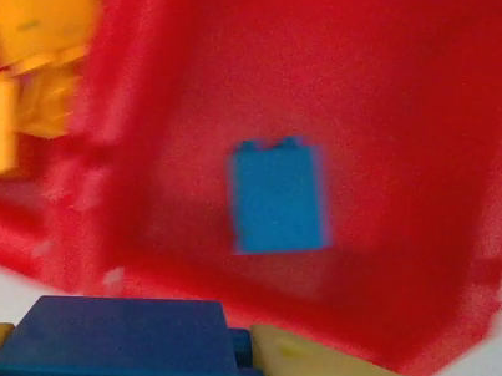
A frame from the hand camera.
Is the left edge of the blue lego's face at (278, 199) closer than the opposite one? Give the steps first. Normal (right, down, forward): [0.10, -0.04, -0.99]
Result: yes
